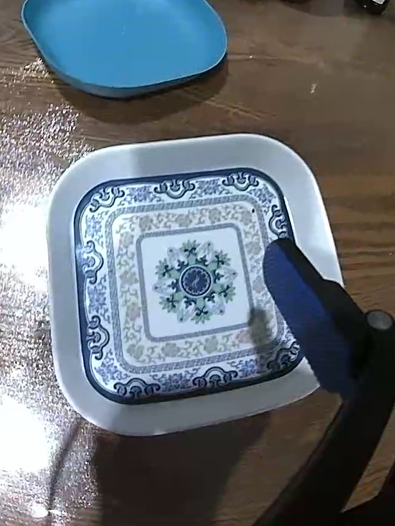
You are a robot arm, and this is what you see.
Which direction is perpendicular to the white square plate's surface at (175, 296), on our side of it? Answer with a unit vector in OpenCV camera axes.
(0.20, -0.17, -0.96)

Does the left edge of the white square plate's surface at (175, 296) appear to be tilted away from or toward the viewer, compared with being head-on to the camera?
toward

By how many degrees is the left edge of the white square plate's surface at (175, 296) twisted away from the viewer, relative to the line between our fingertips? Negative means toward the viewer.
1

